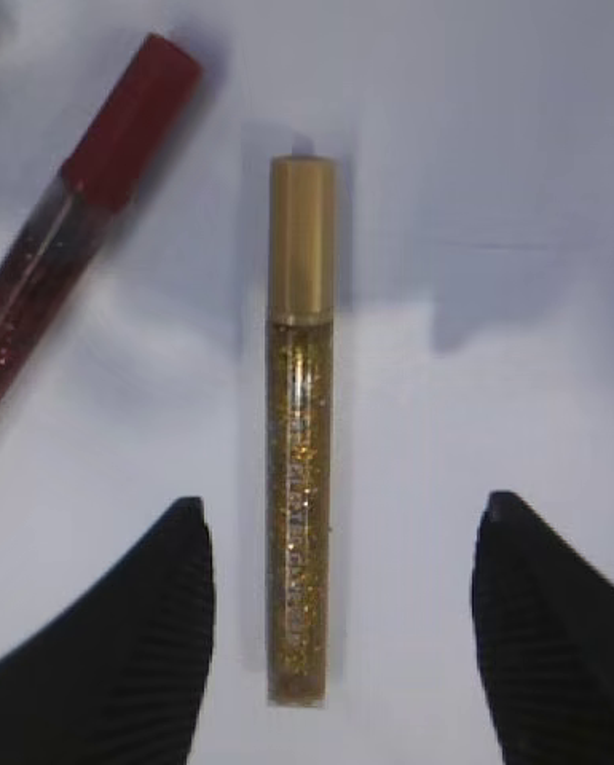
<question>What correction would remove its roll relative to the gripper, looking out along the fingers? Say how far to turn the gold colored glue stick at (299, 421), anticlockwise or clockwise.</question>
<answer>Turn it 1° anticlockwise</answer>
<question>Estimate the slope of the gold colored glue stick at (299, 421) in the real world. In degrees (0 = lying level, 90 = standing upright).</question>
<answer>1°</answer>
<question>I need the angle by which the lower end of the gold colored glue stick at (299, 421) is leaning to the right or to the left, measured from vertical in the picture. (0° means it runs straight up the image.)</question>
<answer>0°</answer>
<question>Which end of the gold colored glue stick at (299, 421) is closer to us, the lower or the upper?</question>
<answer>The upper end</answer>
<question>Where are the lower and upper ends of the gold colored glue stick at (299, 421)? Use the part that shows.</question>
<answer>(298, 705) and (300, 157)</answer>
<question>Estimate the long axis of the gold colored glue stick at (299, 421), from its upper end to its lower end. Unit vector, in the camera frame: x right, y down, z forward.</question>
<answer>[-0.01, 0.94, 0.34]</answer>
